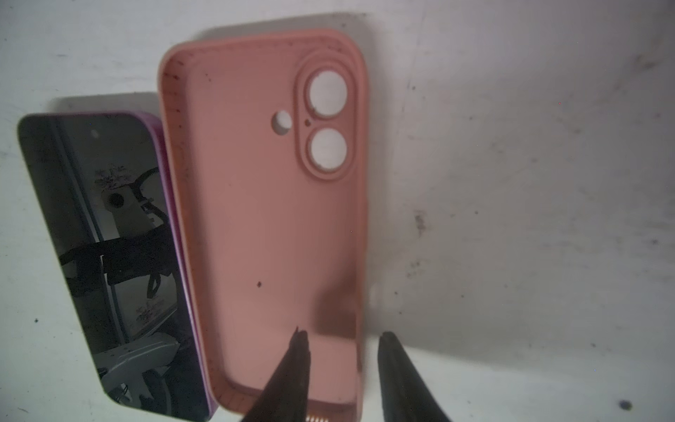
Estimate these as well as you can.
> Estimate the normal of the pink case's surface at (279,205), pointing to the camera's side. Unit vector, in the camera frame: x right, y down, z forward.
x=-0.19, y=0.25, z=-0.95
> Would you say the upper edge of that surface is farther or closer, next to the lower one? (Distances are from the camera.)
closer
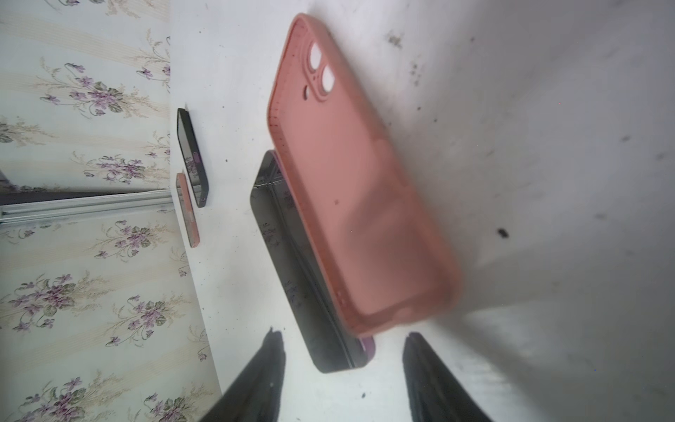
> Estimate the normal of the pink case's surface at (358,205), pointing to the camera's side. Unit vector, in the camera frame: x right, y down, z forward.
x=-0.75, y=0.16, z=-0.64
